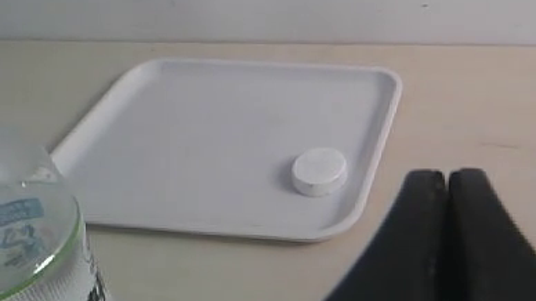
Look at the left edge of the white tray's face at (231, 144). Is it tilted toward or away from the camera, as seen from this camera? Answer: Away
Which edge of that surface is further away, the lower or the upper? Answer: Upper
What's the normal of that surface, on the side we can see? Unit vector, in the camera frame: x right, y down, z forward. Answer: x=-0.20, y=-0.74, z=-0.64
